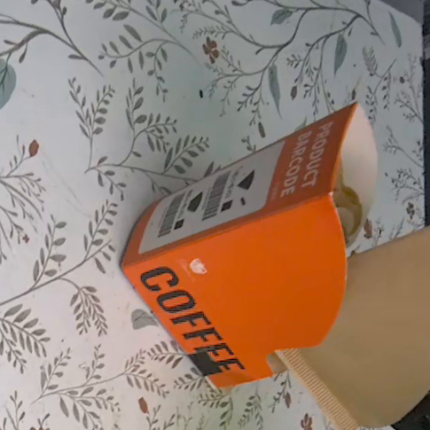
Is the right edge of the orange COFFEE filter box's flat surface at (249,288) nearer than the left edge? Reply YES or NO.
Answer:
YES
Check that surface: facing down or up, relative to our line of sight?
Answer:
Down.
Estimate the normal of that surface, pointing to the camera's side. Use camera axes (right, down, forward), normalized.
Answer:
[-0.27, 0.65, -0.71]
